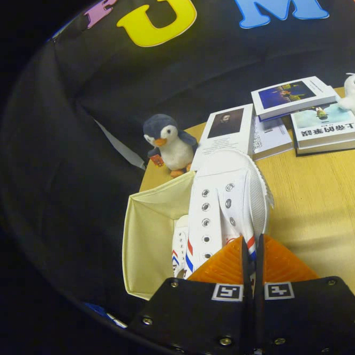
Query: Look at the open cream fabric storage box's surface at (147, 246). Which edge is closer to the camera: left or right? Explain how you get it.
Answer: Normal (right, down, forward): [0.76, -0.28, -0.59]
Result: left
